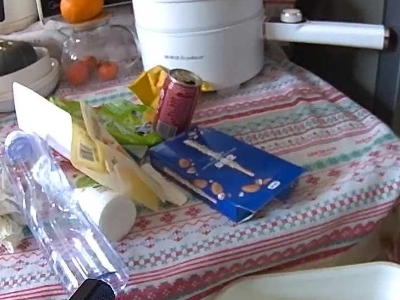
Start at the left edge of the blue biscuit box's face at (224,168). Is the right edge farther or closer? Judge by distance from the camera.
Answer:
closer
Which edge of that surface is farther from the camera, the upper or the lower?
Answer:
upper
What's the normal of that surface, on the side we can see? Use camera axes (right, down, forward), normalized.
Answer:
[-0.16, -0.81, -0.56]
